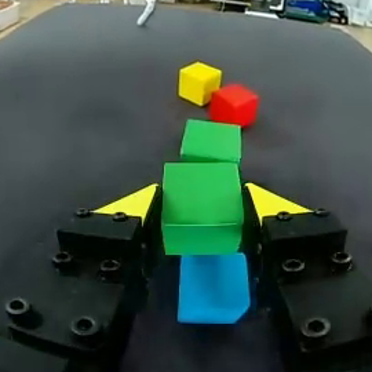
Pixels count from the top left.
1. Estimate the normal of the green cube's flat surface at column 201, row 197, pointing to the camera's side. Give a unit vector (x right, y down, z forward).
(-0.03, -0.67, -0.74)
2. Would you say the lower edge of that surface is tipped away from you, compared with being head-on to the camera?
no
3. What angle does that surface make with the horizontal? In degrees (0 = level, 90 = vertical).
5 degrees
